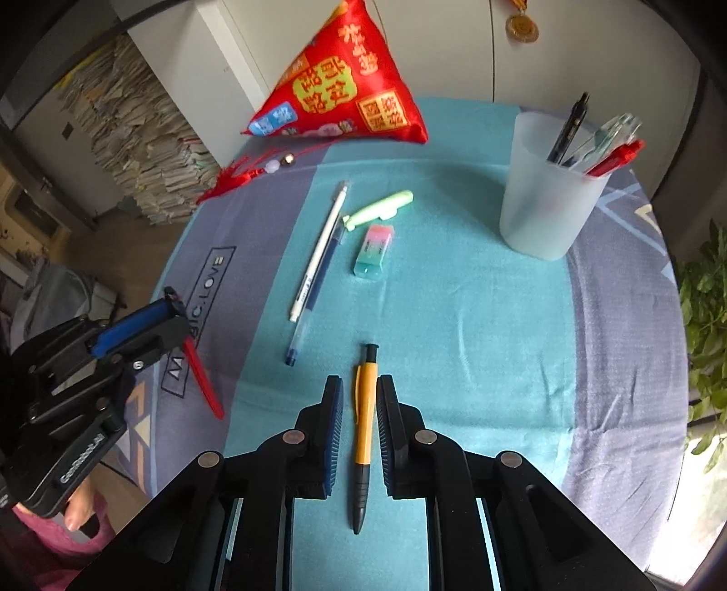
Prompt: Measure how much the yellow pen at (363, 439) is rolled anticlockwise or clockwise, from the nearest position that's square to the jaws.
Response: 4 deg clockwise

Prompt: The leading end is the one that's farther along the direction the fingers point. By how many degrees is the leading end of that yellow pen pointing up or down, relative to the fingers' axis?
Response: 53 deg up

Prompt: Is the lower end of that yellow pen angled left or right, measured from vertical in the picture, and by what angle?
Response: 3 deg left

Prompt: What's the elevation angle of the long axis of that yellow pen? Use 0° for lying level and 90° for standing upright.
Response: 0 deg

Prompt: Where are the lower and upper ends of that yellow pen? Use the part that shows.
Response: (357, 534) and (368, 343)

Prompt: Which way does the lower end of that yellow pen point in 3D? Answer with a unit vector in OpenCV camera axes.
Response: (-0.05, 0.90, -0.43)

